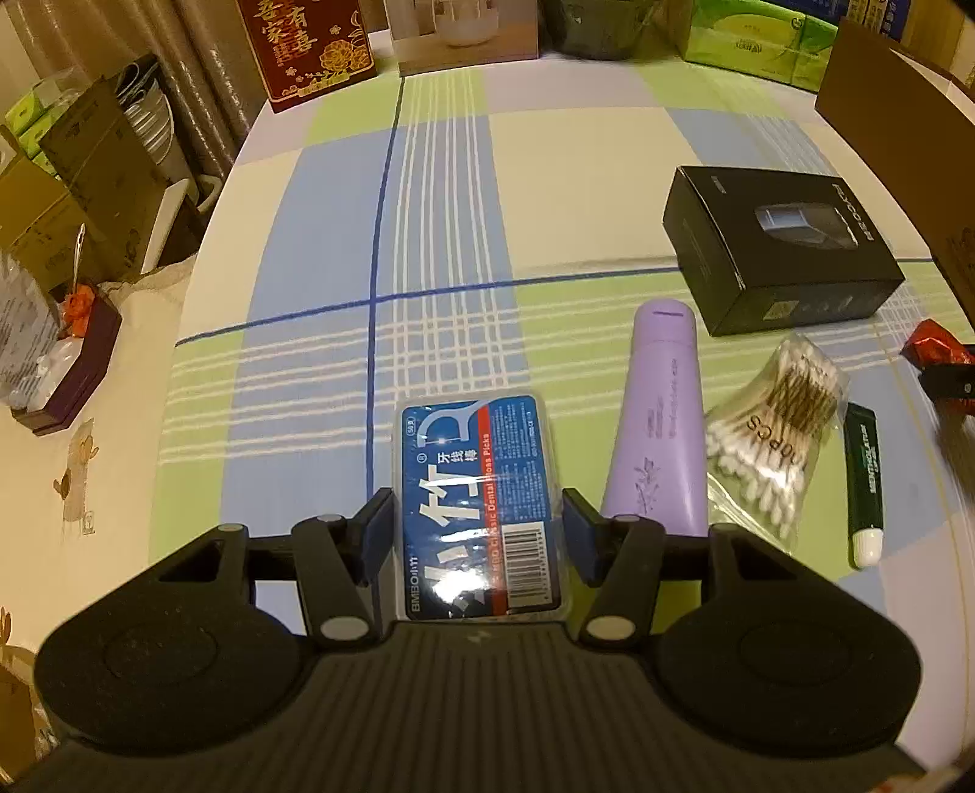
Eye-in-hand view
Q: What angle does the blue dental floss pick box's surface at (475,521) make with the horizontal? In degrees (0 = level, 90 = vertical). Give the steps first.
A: Normal (right, down, forward): (-0.07, -0.49, -0.87)
Up: (-0.07, -0.42, -0.90)
Result: 4 degrees
